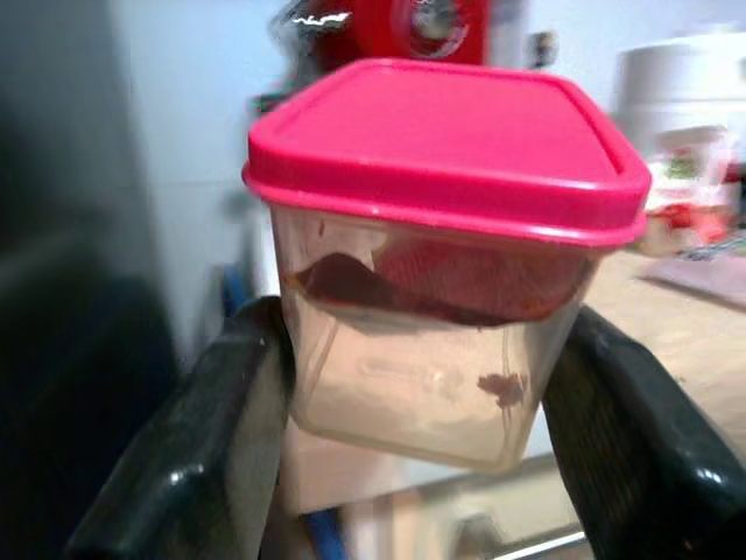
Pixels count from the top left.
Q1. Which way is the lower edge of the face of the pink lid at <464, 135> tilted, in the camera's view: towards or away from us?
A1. Towards

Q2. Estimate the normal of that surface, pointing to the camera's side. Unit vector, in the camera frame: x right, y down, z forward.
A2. x=0.04, y=-0.85, z=-0.53

